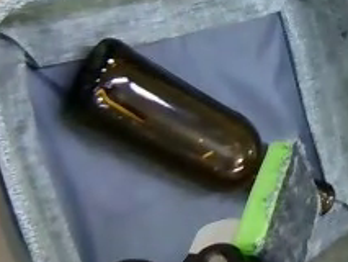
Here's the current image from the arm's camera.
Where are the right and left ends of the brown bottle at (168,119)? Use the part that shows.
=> (259,167) and (81,67)
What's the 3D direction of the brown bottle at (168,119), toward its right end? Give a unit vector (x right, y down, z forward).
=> x=0.82, y=0.42, z=0.39
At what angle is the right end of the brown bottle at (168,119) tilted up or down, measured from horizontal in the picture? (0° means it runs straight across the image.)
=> 29° down
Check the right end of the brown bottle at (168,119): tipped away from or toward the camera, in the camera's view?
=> away from the camera
